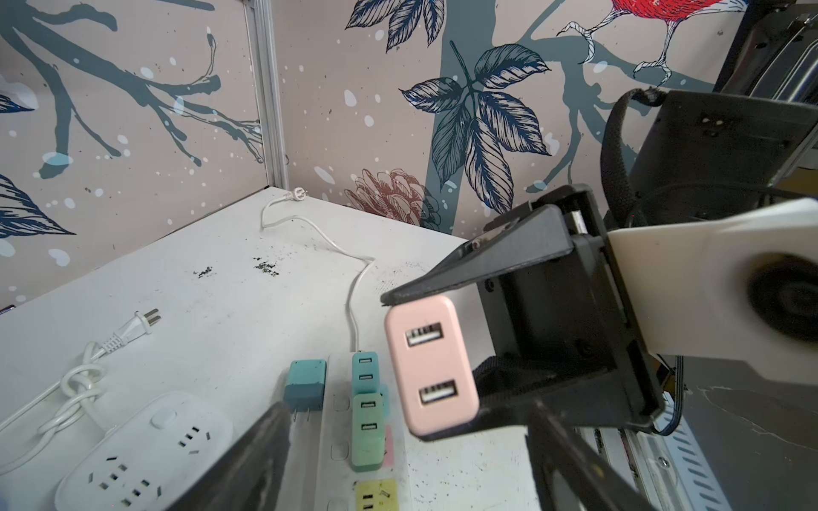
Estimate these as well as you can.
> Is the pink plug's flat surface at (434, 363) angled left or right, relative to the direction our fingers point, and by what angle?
right by 1°
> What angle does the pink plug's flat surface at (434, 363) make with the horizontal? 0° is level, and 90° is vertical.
49°
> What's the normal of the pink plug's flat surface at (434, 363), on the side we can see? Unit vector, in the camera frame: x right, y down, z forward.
x=0.03, y=-0.14, z=-0.99
